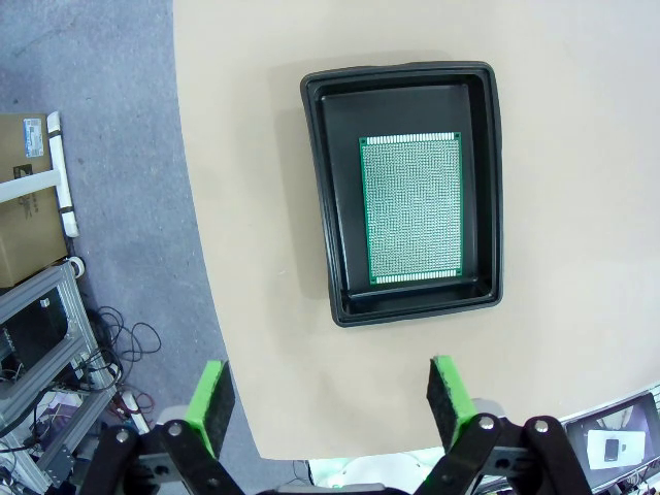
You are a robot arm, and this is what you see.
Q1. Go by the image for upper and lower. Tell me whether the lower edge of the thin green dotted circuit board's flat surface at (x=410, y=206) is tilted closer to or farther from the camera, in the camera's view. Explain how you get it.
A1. Normal (right, down, forward): x=-0.03, y=0.31, z=-0.95
Result: Farther from the camera.

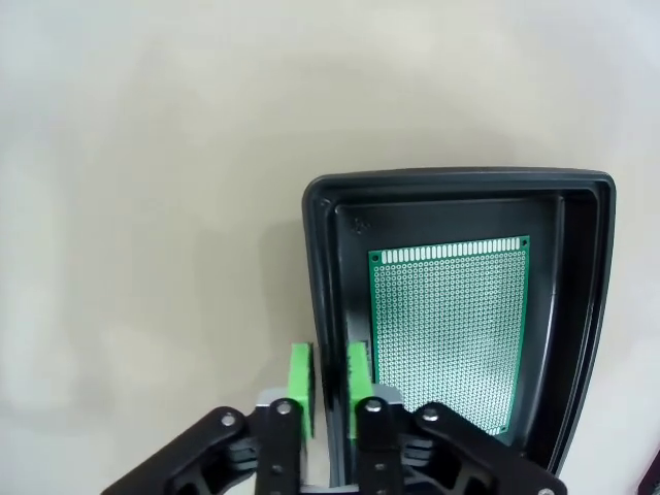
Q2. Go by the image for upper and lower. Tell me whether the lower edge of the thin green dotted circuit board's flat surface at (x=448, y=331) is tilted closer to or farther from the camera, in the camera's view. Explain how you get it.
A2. Normal (right, down, forward): x=0.04, y=0.22, z=-0.98
Result: Farther from the camera.

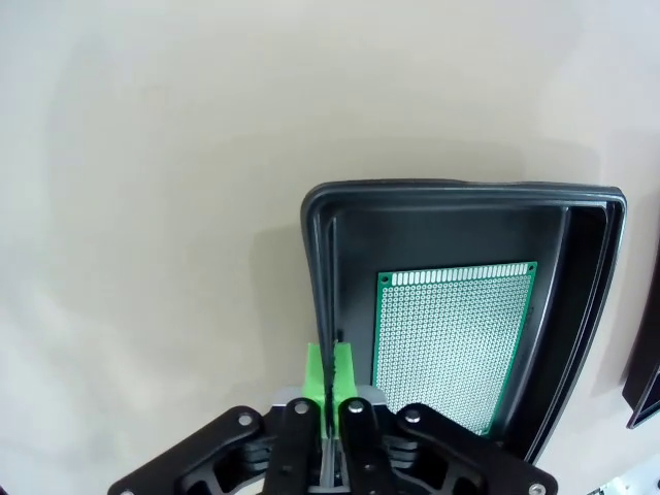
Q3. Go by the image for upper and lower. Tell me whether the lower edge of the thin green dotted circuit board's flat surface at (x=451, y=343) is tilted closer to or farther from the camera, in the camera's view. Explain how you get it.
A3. Normal (right, down, forward): x=0.08, y=0.38, z=-0.92
Result: Farther from the camera.

